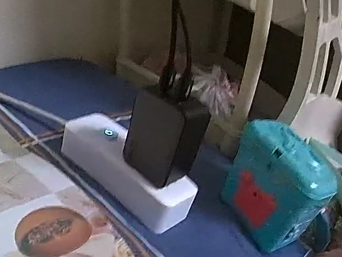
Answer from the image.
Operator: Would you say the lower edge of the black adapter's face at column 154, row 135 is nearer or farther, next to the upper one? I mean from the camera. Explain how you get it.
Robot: Normal (right, down, forward): [-0.50, 0.24, -0.83]
Result: Farther.
